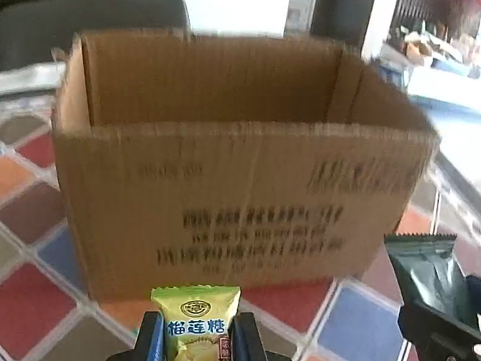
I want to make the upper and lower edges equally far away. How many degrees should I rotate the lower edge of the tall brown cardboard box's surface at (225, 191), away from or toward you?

turn it 44 degrees toward me

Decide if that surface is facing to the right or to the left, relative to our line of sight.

right

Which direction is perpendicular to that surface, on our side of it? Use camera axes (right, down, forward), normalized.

[0.22, 0.66, -0.72]

